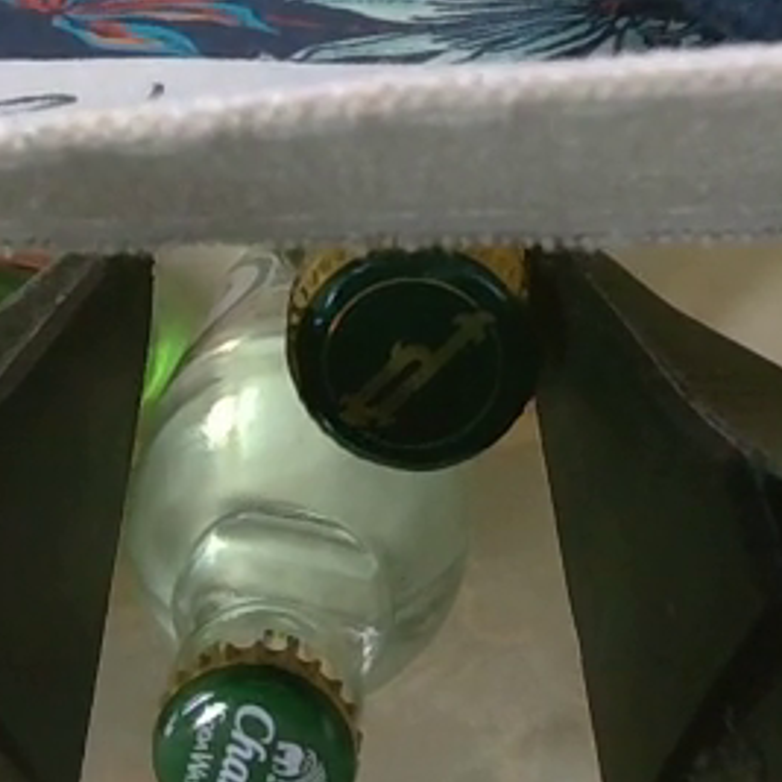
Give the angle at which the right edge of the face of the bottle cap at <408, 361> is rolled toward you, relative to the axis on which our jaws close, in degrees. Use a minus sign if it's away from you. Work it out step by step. Normal (right, down, forward): [0.00, 0.41, -0.91]
Line between the fingertips: [1.00, -0.01, 0.04]
Result: 2
